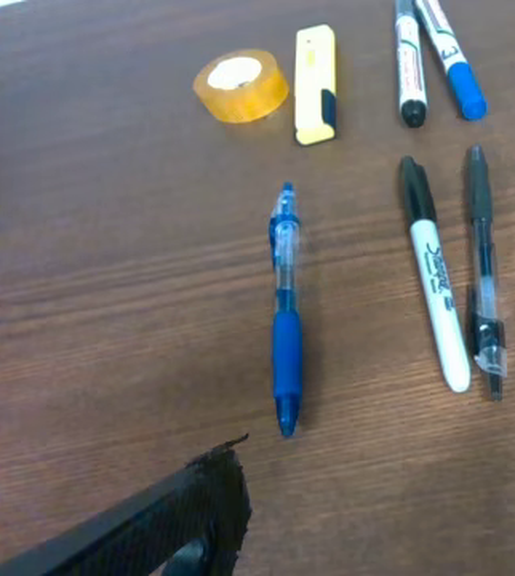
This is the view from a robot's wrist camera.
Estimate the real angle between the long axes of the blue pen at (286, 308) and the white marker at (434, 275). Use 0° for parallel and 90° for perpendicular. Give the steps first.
Ends: lower (288, 436); upper (284, 182)
Axis, upper to lower (right, down, forward): (-0.02, 0.75, -0.66)
Other ends: upper (408, 156); lower (460, 392)
Other axis, lower to upper: (0.01, -0.80, 0.60)
Result: 4 degrees

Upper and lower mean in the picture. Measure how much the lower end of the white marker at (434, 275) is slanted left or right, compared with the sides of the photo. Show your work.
Ends: lower (460, 392); upper (408, 156)
Result: right by 13 degrees

